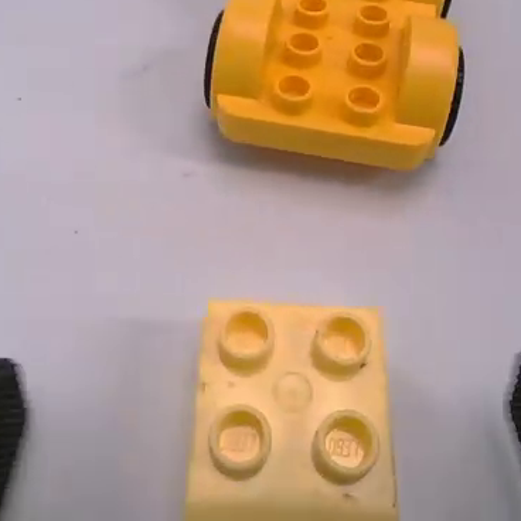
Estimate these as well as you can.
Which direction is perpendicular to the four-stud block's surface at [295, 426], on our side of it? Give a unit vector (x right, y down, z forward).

(0.02, -0.45, -0.89)

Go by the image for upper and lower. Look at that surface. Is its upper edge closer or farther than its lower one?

farther

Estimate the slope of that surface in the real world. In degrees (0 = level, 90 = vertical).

2 deg

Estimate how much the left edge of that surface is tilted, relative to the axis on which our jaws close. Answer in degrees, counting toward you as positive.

2

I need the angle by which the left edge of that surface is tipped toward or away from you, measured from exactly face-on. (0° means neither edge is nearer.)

4 deg toward

